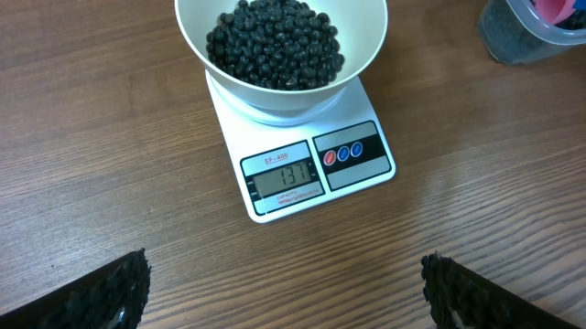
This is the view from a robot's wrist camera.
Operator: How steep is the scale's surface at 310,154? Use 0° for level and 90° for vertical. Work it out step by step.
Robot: Normal (right, down, forward): [0.14, -0.19, -0.97]
Up: [0.10, -0.29, -0.95]
Result: 6°.
